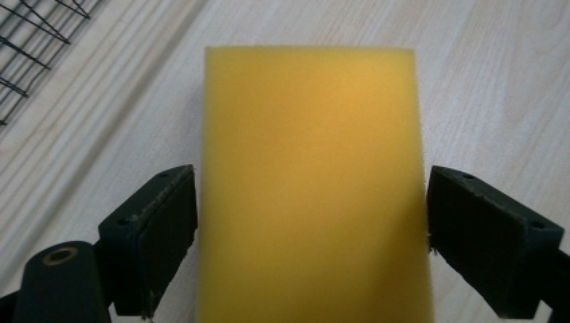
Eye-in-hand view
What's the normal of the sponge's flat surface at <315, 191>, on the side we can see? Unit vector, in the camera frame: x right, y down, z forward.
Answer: x=0.04, y=-0.12, z=-0.99
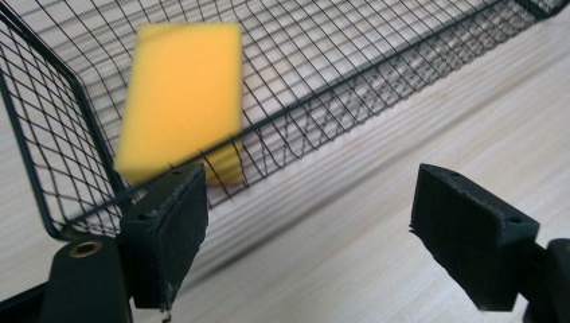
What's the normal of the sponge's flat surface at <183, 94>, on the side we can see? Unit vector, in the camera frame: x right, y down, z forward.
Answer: x=0.01, y=-0.37, z=-0.93
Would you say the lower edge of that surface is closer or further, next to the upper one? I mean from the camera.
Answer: Closer.
